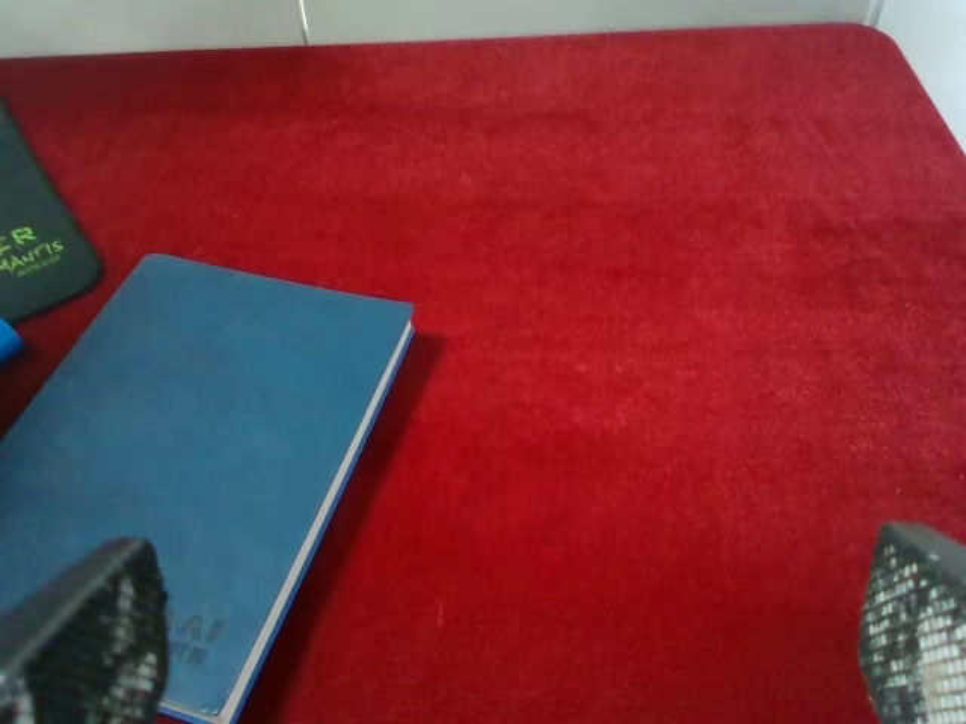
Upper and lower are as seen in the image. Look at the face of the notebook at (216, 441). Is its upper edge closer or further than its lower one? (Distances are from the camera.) Further
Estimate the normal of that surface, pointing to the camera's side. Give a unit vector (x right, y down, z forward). [-0.02, -0.64, -0.77]
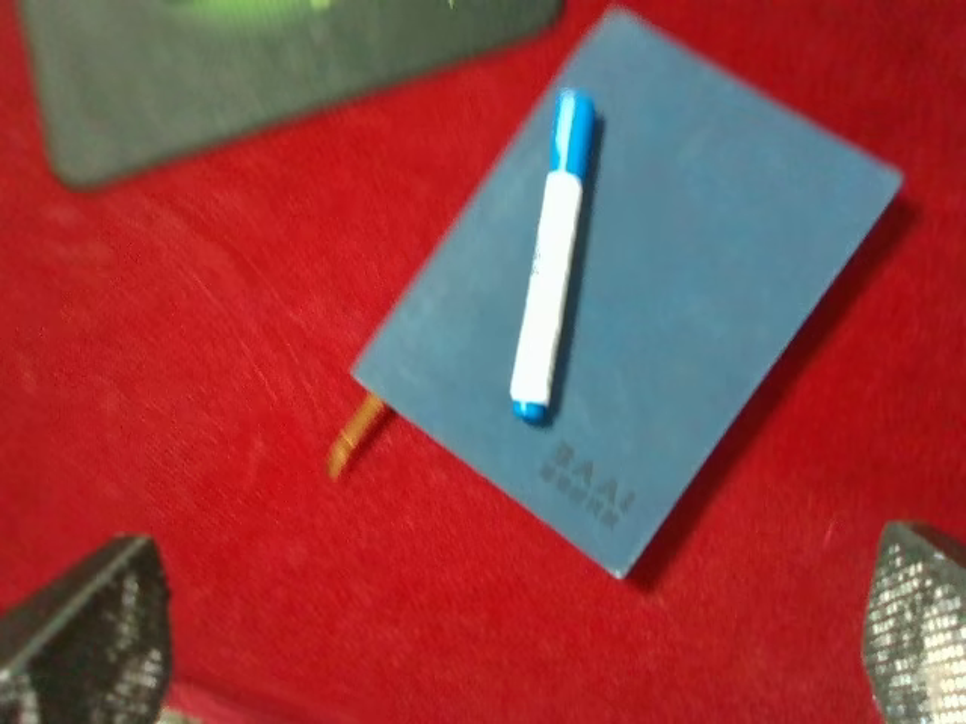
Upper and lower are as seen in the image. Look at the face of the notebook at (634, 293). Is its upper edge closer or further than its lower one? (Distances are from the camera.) Further
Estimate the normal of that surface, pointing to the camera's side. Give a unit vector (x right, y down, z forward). [-0.16, -0.16, -0.98]
